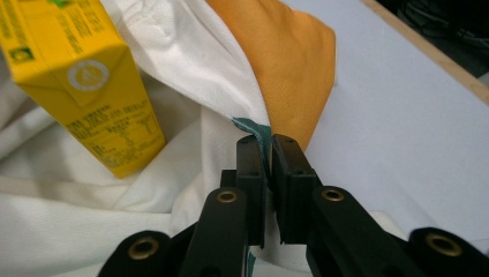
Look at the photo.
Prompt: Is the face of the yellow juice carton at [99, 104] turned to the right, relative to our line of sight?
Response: Yes.

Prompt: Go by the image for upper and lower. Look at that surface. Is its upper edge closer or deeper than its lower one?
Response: Closer.

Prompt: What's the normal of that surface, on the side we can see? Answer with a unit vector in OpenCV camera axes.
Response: [0.54, 0.76, -0.37]

